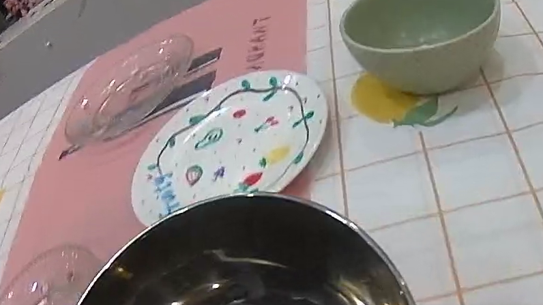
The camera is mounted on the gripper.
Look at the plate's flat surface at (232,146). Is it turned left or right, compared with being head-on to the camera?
left
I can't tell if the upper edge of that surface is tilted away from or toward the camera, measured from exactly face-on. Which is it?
away from the camera
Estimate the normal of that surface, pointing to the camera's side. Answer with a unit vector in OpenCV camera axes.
[-0.41, -0.67, -0.61]
